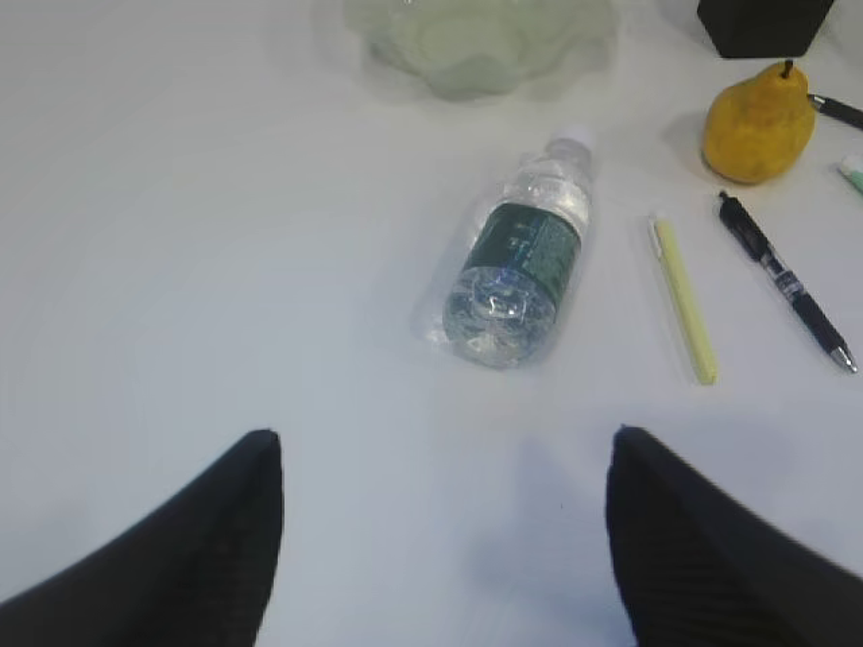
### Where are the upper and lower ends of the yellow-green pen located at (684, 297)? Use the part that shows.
(656, 214) and (712, 383)

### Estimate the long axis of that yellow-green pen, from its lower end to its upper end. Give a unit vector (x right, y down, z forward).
[-0.06, -0.85, 0.52]

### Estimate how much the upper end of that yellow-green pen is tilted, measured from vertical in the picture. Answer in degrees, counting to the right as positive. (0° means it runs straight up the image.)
-18

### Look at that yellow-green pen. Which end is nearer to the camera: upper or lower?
Lower.

